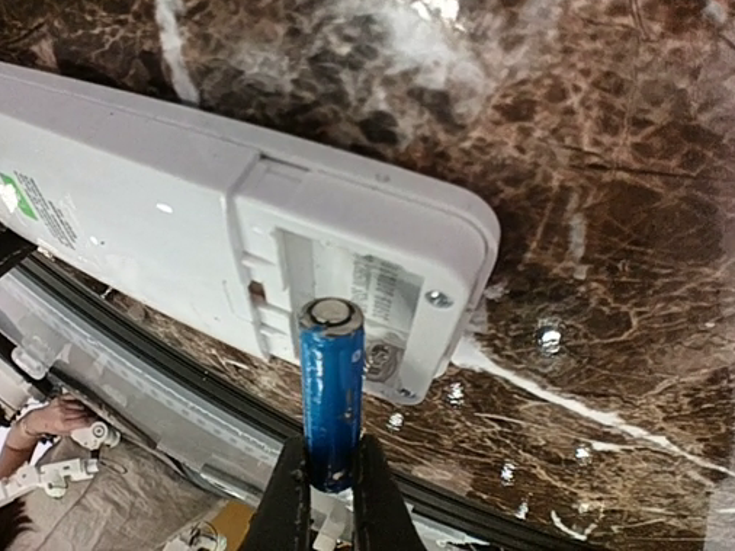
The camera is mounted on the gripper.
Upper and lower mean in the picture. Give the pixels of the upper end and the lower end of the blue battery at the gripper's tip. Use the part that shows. (331, 298) and (332, 492)
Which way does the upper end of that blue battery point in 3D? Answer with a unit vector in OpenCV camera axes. x=0.03, y=-0.85, z=-0.53
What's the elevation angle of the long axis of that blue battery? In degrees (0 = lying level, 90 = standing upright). 22°
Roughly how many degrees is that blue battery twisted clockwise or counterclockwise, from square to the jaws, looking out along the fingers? 0°
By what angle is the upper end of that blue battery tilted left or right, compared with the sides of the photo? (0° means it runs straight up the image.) 0°
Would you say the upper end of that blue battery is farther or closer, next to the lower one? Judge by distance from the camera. closer
